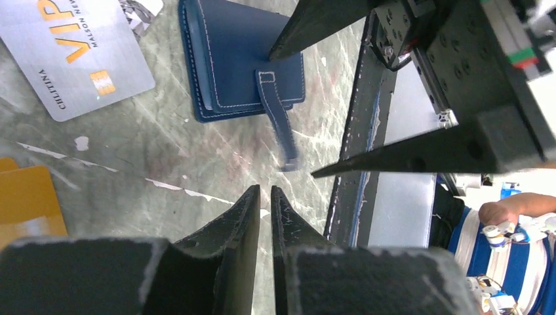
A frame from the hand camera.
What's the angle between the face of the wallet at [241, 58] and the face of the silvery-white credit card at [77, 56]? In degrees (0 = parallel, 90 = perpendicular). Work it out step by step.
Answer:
Normal (right, down, forward): (0.69, 0.09, -0.72)
Other normal: (0.76, 0.04, -0.65)
Result: 6°
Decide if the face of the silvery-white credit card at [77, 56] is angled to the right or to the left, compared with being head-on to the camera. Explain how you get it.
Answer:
Normal (right, down, forward): (0.76, 0.04, -0.65)
Result: Right
